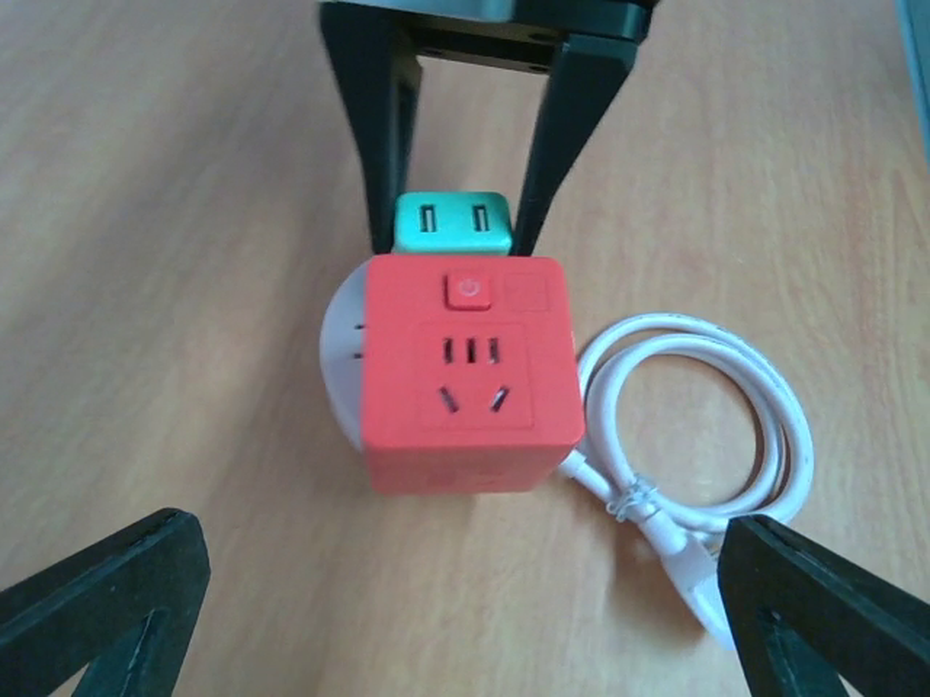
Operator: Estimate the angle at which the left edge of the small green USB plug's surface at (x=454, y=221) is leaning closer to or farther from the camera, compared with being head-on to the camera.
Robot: Closer by 7 degrees.
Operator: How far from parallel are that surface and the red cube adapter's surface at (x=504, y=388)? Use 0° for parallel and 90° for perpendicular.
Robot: 3 degrees.
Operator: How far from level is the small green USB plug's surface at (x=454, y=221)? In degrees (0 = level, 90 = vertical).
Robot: 1 degree.
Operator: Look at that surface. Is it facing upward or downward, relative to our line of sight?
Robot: Up.
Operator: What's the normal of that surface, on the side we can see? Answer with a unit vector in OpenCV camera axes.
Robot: [0.10, -0.46, -0.88]
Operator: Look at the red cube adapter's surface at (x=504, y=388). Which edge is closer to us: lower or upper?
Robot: Lower.
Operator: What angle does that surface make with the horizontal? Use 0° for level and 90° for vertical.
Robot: 2 degrees.
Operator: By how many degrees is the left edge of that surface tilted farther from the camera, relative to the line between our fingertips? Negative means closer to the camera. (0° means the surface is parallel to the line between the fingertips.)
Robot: -6
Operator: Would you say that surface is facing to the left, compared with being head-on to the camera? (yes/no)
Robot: No.
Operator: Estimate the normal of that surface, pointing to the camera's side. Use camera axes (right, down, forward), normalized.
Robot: [0.11, -0.42, -0.90]
